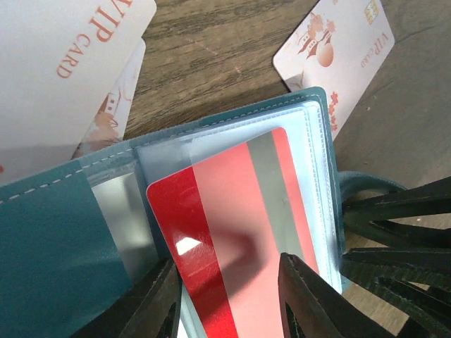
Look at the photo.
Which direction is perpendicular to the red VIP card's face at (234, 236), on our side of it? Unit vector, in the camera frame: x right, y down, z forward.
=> (0.49, 0.11, -0.86)
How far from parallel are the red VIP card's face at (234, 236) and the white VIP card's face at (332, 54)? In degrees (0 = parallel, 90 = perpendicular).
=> 3°
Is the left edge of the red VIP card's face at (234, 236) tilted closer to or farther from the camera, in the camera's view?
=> closer to the camera
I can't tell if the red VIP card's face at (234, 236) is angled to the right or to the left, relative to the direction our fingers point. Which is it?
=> to the right
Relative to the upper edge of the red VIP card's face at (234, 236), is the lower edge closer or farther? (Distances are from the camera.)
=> farther
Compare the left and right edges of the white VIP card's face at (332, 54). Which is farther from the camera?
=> the right edge
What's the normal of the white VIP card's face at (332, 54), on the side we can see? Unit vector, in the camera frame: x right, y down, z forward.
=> (0.53, 0.09, -0.84)
